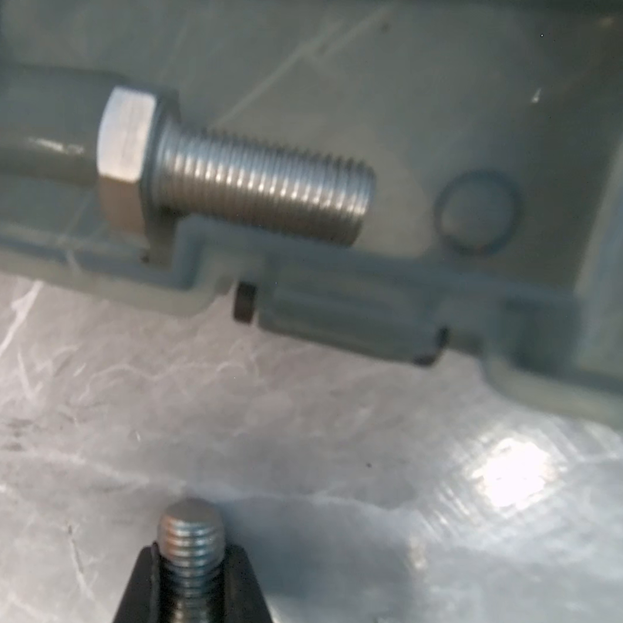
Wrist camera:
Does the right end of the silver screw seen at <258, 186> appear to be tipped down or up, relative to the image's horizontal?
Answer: Down.
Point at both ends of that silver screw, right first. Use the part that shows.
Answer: <370, 207> and <151, 165>
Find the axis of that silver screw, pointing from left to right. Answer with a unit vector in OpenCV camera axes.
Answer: [0.96, 0.21, 0.18]
